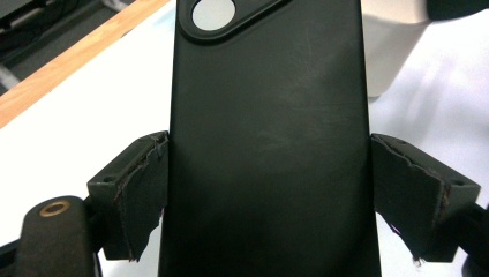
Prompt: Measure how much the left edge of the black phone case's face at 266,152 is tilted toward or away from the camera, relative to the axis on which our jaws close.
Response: Away by 5 degrees.

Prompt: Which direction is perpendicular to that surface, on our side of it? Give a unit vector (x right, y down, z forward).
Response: x=-0.09, y=-0.16, z=-0.98

